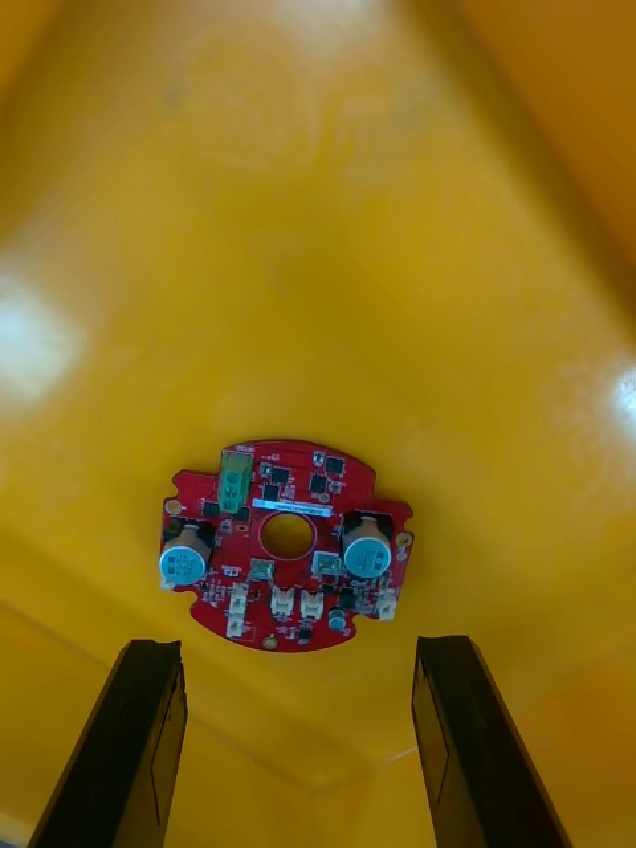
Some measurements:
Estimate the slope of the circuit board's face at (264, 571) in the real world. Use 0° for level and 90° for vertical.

9°

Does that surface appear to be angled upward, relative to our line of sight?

no

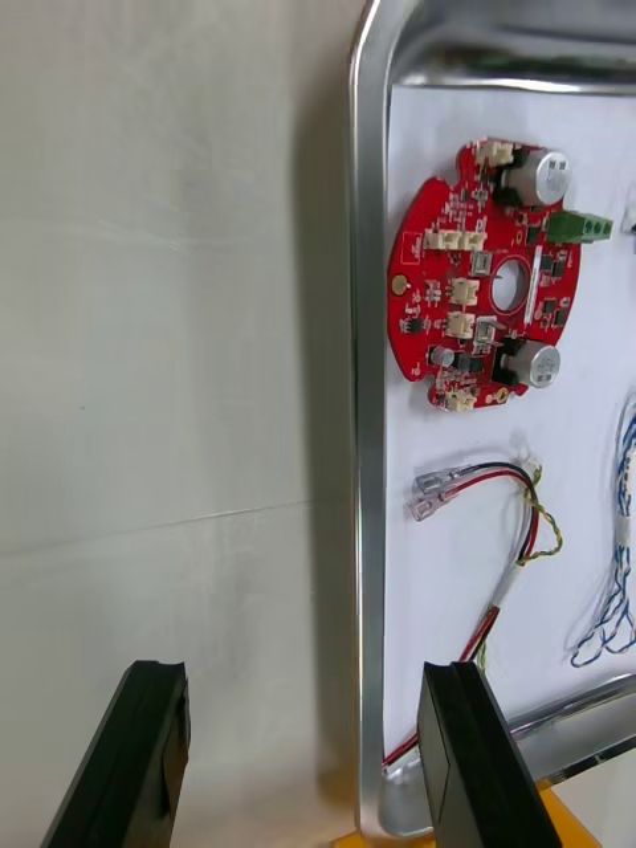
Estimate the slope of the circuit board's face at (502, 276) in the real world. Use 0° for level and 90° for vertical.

5°

